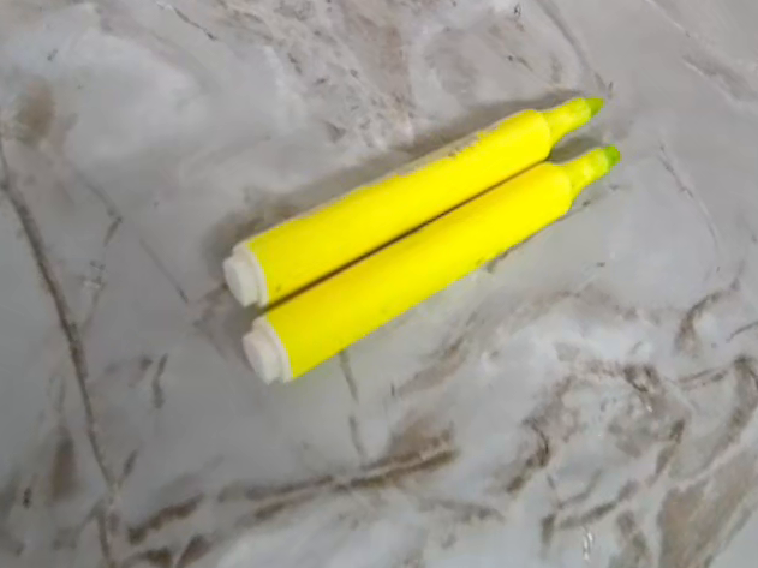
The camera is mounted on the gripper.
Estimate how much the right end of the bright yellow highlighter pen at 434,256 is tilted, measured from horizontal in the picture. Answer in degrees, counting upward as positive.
31
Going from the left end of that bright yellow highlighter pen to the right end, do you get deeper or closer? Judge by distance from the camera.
deeper
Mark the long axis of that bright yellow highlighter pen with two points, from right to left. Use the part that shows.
616,149 and 251,364
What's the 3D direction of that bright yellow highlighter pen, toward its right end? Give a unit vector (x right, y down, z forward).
(0.81, -0.44, 0.39)
